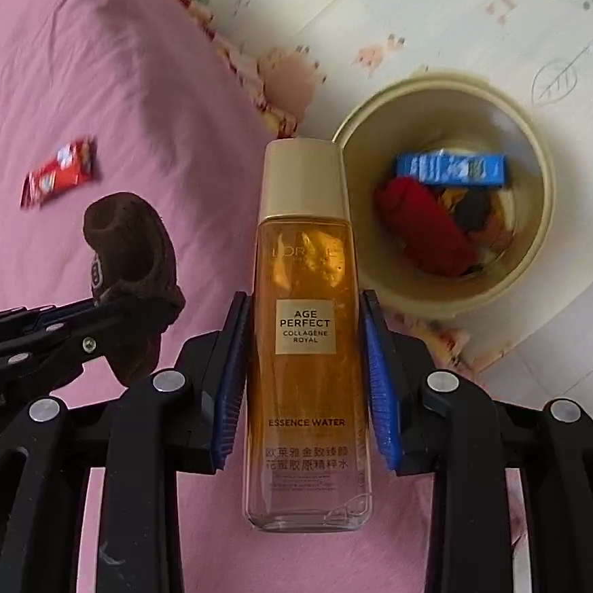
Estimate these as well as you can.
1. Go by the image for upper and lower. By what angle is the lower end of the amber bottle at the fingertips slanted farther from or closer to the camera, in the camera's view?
20 degrees closer
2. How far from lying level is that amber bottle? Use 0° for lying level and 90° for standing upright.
25 degrees
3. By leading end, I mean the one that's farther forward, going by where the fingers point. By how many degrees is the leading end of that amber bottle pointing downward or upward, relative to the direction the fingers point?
41 degrees up
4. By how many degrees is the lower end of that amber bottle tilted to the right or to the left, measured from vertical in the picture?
1 degree right
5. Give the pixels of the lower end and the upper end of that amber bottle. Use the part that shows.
(309, 532) and (303, 139)
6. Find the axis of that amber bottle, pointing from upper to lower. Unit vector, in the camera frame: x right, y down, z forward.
x=0.00, y=0.93, z=-0.36
